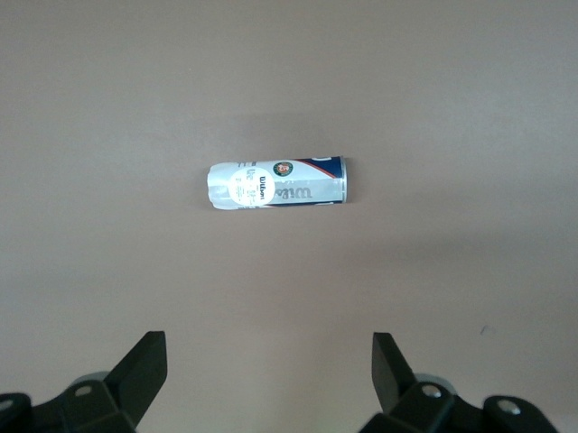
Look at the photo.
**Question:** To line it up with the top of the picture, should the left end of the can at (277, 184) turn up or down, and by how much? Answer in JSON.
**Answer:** {"turn": "up", "degrees": 3}

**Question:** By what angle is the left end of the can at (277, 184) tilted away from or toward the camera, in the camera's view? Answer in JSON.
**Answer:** {"direction": "away", "degrees": 6}

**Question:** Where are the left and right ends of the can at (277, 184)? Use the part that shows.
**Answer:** (208, 189) and (346, 180)

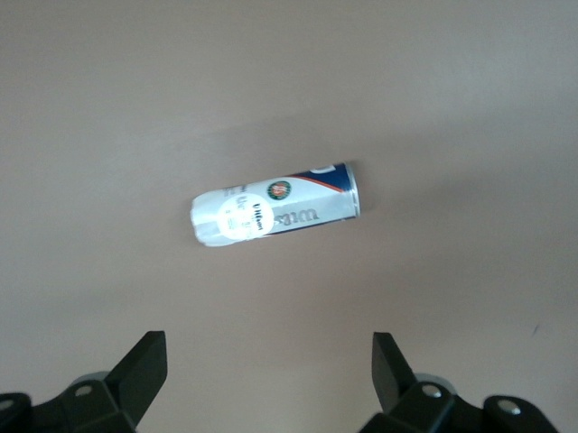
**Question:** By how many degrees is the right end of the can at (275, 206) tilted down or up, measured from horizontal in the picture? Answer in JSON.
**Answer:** {"direction": "up", "degrees": 13}

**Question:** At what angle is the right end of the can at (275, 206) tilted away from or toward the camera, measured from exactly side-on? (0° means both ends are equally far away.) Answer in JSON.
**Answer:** {"direction": "toward", "degrees": 7}

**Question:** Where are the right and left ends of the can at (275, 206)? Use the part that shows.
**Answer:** (356, 187) and (192, 226)

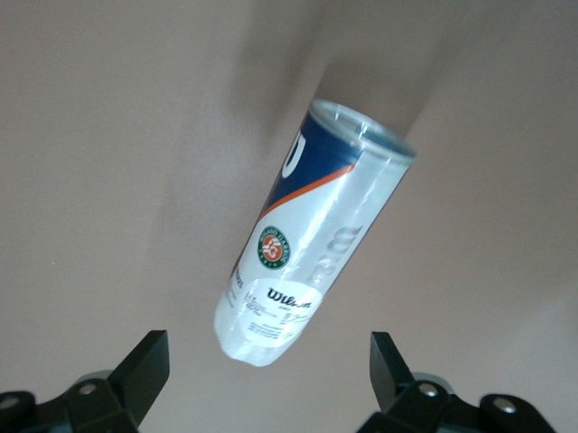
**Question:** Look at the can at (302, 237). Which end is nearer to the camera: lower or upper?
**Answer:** The upper end.

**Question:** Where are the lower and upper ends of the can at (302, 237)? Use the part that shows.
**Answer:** (234, 359) and (369, 117)

